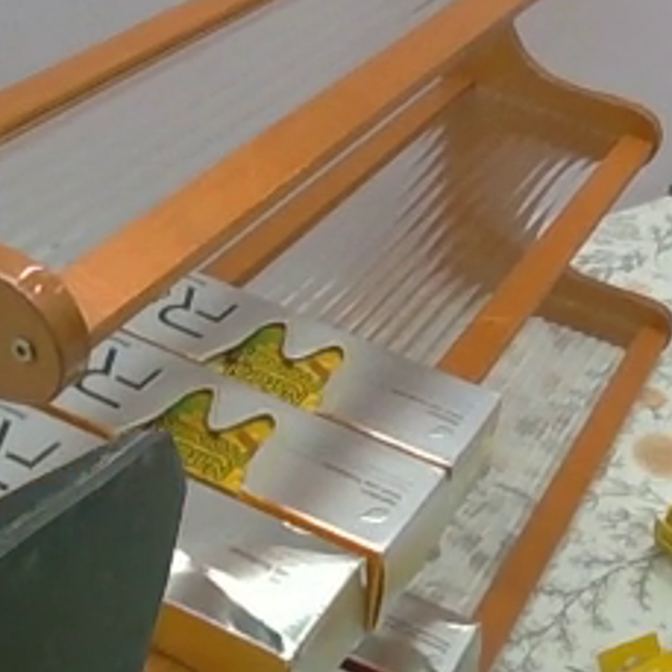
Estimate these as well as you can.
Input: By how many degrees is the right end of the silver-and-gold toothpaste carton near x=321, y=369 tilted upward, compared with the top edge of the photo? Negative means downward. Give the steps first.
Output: Ends: right x=493, y=442; left x=142, y=293
Result: -23
